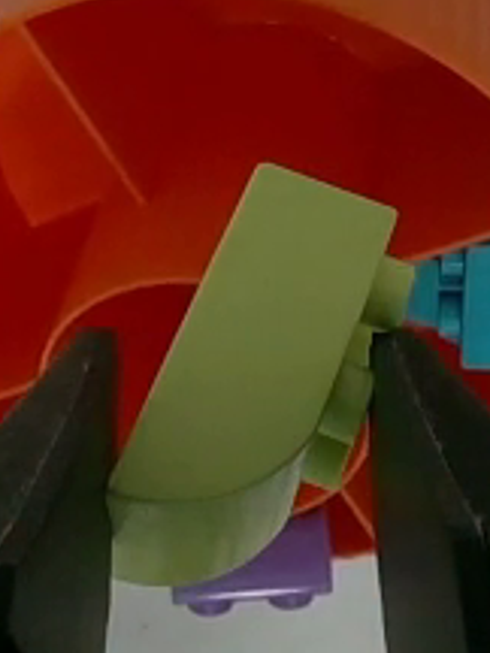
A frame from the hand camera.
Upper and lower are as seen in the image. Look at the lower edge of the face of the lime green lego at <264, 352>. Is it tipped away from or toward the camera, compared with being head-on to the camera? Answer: Toward the camera.
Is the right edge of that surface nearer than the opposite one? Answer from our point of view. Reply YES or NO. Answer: NO
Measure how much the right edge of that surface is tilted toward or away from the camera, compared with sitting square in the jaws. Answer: 7° away from the camera.
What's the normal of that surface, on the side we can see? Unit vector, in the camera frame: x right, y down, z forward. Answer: (0.11, -0.51, -0.85)
